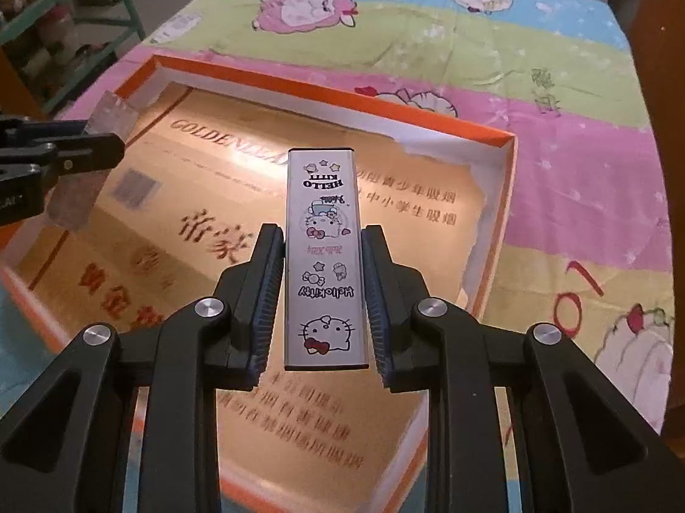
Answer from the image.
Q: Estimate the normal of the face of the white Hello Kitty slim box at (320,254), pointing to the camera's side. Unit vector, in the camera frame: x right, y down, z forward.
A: [-0.04, -0.25, -0.97]
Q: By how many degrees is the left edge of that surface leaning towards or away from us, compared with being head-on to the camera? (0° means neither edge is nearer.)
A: 6° away from us
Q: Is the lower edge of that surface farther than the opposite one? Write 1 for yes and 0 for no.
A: 0
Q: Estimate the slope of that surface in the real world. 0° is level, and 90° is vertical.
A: 10°
